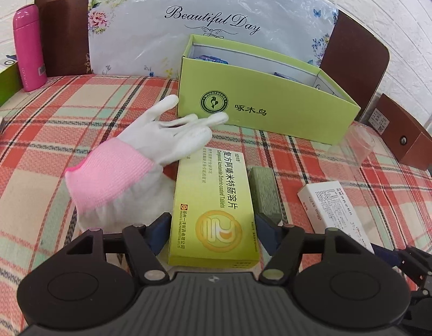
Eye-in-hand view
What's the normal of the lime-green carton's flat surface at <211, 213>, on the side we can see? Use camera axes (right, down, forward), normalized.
(0.19, -0.69, -0.70)

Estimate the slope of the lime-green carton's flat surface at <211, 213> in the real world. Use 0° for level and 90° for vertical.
4 deg

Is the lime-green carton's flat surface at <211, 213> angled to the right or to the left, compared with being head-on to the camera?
right

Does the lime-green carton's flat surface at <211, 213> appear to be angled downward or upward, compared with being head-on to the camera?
up

